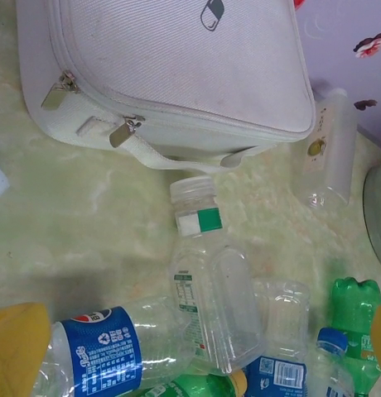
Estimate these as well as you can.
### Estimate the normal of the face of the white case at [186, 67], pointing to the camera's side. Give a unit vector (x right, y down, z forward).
[0.59, -0.20, -0.78]

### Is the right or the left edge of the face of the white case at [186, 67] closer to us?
the left edge

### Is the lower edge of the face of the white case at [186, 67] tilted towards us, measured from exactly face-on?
yes

